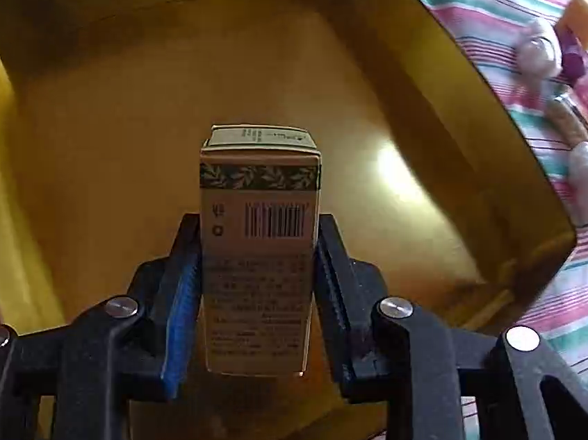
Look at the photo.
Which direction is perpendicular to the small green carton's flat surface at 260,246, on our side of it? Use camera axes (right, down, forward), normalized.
[0.03, 0.32, -0.95]
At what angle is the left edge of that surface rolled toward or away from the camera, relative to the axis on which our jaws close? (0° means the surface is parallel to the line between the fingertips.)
Away by 4 degrees.
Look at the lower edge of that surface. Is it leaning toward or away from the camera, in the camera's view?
Away.
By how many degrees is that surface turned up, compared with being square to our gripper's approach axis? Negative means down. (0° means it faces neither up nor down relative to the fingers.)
11
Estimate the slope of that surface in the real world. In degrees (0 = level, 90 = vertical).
39 degrees.
